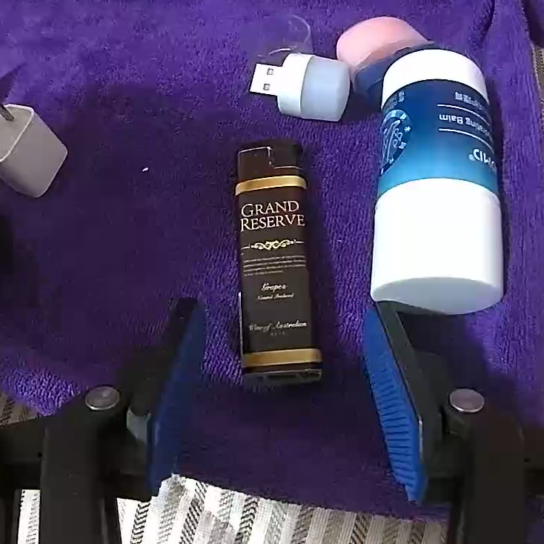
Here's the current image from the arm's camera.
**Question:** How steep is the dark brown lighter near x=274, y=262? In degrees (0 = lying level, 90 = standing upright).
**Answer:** 1°

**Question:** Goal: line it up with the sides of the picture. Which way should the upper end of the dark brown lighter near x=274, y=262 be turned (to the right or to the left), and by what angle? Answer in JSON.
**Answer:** {"turn": "right", "degrees": 2}

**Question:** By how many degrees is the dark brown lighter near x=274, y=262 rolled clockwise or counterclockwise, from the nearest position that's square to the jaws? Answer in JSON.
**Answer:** {"direction": "CCW", "degrees": 4}

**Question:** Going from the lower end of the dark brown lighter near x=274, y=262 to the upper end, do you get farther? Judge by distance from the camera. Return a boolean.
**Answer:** true

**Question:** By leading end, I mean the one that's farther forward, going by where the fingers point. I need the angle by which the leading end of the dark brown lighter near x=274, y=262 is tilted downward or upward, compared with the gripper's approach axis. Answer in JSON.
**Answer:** {"direction": "up", "degrees": 47}

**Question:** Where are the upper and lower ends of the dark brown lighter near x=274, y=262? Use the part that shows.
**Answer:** x=270, y=140 and x=279, y=384

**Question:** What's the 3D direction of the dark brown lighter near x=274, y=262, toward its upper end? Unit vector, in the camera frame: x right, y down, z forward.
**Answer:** (-0.03, -0.94, 0.33)

